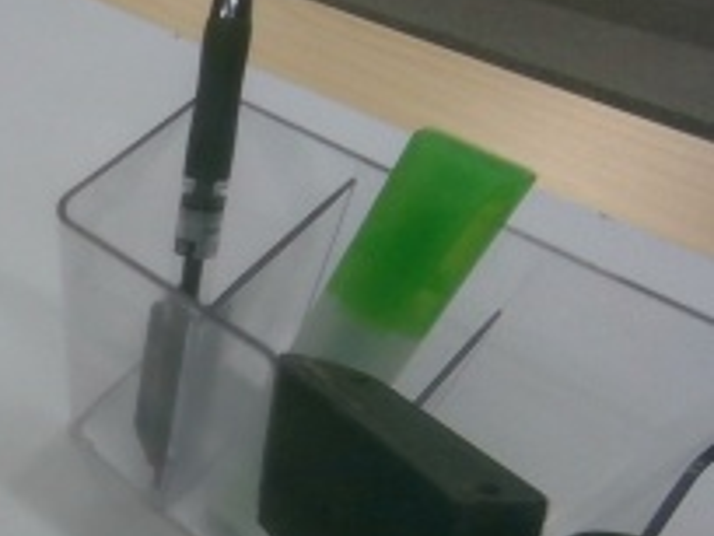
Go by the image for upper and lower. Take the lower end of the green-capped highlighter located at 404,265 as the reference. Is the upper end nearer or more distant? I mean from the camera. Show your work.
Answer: Ends: upper 483,149; lower 333,369
Axis, lower to upper (right, down, forward): x=0.47, y=-0.83, z=-0.29
Result: Nearer
